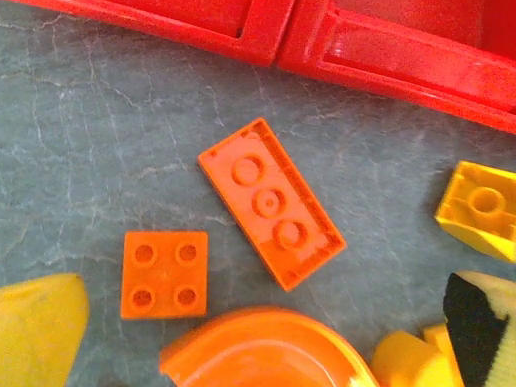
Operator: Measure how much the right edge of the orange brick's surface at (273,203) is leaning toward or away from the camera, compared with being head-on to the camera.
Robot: away by 14 degrees
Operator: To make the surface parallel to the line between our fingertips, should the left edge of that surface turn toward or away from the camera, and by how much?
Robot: turn it away from the camera by 13 degrees
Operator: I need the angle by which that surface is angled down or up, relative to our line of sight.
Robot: up by 1 degree
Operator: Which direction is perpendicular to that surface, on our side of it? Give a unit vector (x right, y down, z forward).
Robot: [0.21, -0.05, -0.98]
